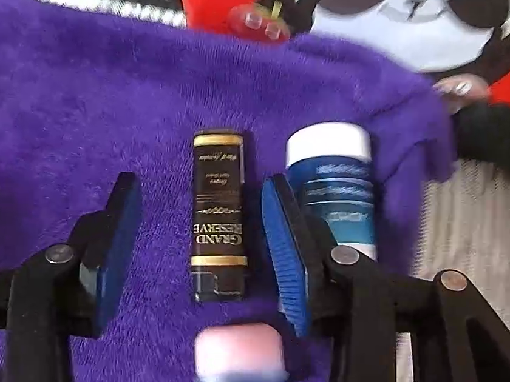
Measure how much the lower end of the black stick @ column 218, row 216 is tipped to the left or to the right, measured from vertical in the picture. Right by 1 degree
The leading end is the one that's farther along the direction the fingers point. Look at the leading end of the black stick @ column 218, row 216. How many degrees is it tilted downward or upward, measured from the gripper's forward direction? Up by 42 degrees
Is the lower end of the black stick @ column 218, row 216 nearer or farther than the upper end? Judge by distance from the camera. Nearer
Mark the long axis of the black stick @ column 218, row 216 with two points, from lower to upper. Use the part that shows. column 218, row 302 and column 216, row 128
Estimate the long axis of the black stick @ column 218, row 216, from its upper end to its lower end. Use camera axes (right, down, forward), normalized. x=0.06, y=0.95, z=-0.29
